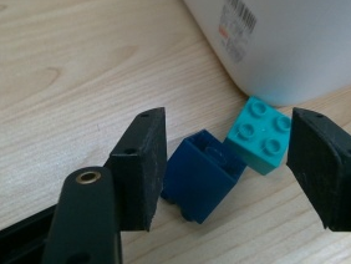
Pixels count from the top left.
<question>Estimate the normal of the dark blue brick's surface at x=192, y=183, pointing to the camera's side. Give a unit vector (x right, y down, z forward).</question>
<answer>[-0.38, 0.20, -0.90]</answer>
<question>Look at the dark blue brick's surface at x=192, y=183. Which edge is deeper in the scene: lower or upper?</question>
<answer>Lower.</answer>
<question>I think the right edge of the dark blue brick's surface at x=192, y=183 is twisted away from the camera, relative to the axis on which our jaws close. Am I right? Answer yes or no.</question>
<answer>No.</answer>
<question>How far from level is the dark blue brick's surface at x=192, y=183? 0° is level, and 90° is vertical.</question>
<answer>43 deg.</answer>
